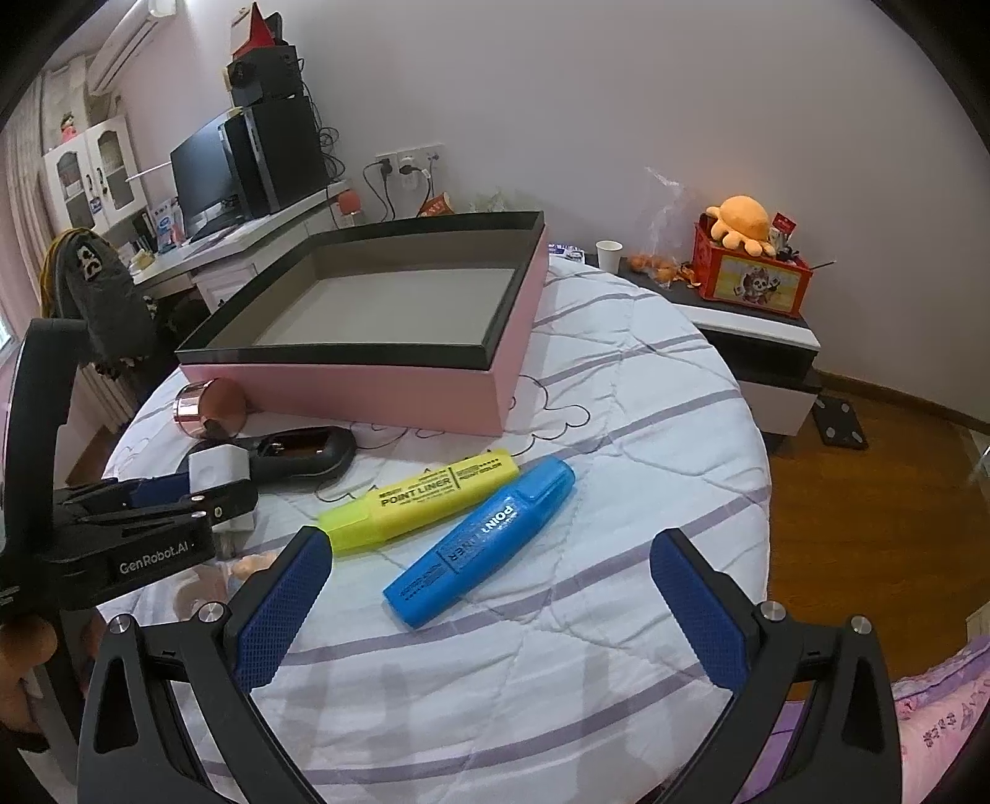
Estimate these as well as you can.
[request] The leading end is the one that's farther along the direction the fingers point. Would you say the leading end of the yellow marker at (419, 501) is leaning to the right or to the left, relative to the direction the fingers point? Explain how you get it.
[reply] Ends: right (516, 463); left (323, 537)
Axis, left to right (right, down, forward): x=0.91, y=-0.33, z=0.25
Fingers: x=-0.02, y=-0.20, z=0.98
Result: To the right.
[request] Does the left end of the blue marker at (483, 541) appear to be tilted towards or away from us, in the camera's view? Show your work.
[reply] Ends: left (397, 614); right (566, 464)
Axis, right to left (right, down, forward): x=-0.72, y=0.54, z=-0.43
Result: Towards us.
